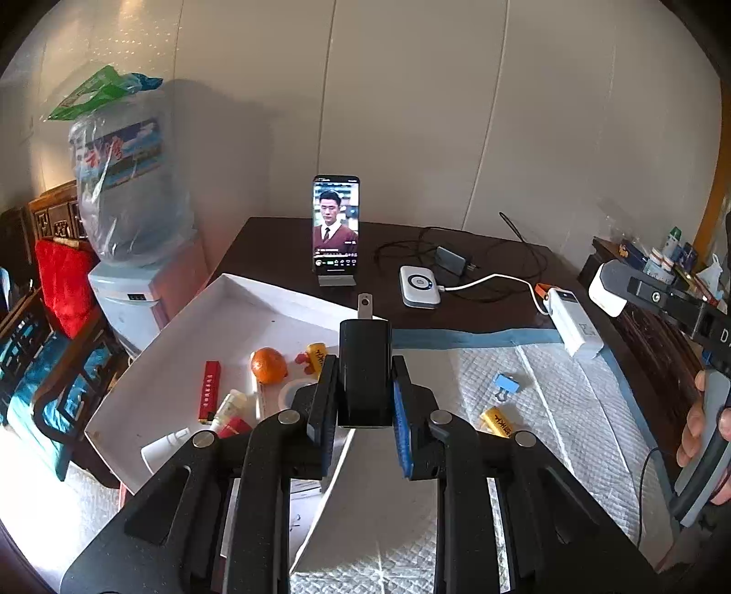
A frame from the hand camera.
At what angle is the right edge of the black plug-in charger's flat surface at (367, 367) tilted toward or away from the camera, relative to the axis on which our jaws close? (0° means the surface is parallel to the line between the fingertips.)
away by 3 deg
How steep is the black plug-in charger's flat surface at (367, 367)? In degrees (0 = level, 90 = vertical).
27 deg
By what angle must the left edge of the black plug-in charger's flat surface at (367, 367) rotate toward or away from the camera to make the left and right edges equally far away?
turn it away from the camera by 5 deg
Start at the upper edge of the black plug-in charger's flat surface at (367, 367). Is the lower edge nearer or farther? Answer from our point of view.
nearer
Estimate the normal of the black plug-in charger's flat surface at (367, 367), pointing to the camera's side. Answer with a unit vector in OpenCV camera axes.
(0.07, -0.41, -0.91)
